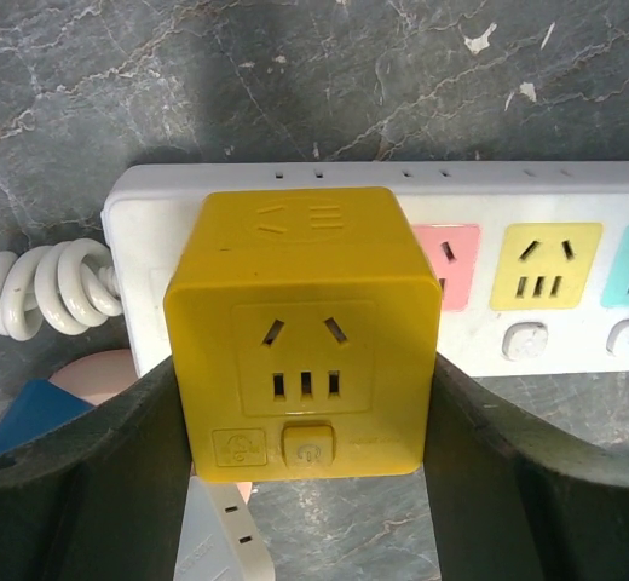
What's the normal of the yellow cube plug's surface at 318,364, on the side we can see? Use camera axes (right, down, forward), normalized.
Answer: x=0.05, y=0.48, z=-0.88
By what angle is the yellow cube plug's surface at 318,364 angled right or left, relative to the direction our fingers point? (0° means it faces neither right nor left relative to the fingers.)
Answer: 3° right
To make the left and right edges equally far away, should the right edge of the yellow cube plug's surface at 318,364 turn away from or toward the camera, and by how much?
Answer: Turn it 4° toward the camera
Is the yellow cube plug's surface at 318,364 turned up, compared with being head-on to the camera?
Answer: No
